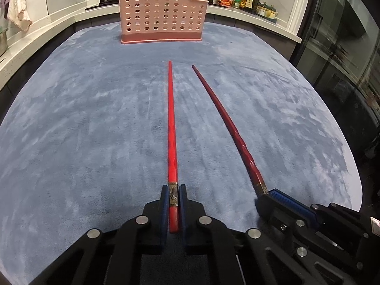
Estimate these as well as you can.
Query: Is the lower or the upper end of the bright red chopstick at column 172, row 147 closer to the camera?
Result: lower
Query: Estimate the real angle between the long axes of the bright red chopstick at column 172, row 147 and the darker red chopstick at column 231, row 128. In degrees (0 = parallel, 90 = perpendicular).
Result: 12°
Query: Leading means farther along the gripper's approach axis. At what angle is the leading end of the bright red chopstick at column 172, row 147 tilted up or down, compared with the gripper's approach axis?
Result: up by 43°
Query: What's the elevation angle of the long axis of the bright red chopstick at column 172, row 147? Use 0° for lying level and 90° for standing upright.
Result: 1°
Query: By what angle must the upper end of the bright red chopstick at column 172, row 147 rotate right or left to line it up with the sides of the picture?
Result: turn it right by 2°
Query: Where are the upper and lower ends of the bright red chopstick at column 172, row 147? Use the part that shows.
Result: column 169, row 60 and column 174, row 233
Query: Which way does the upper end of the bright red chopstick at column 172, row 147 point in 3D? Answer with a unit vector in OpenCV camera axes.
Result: x=-0.08, y=-0.83, z=0.55
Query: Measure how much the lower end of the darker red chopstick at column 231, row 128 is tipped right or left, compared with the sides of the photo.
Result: right by 28°
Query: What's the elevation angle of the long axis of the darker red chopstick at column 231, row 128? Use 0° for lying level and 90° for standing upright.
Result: 1°
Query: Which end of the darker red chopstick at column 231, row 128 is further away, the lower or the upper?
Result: upper
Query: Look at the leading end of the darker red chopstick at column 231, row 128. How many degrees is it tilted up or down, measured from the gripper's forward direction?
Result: up by 43°
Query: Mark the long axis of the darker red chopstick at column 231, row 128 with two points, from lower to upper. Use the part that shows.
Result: column 262, row 195 and column 192, row 65
